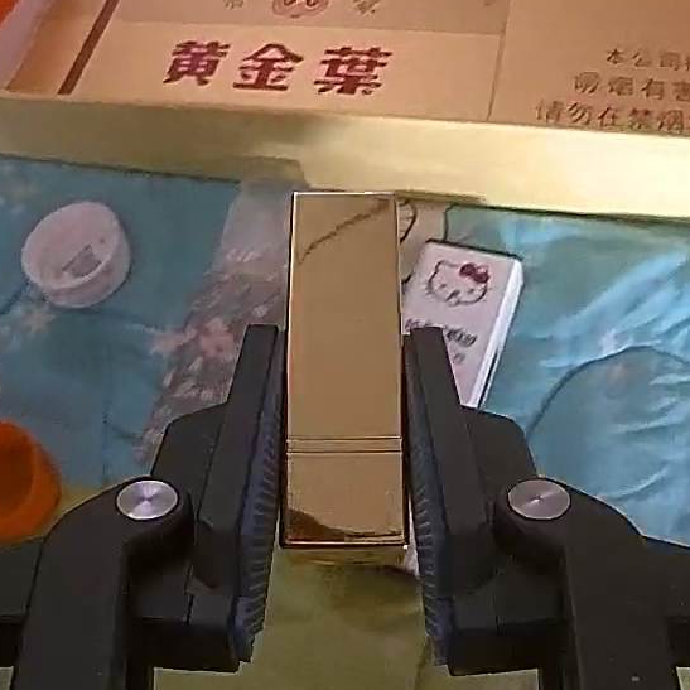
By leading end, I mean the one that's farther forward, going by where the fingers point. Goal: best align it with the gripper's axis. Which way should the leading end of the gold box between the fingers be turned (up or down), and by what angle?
turn it down by 41 degrees
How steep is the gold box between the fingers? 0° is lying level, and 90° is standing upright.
6 degrees
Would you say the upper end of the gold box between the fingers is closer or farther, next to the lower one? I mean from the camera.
farther
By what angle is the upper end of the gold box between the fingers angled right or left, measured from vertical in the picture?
0 degrees
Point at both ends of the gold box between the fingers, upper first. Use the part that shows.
[343, 191] and [344, 563]
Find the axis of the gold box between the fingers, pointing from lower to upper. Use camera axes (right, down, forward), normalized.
[0.00, -0.94, 0.34]
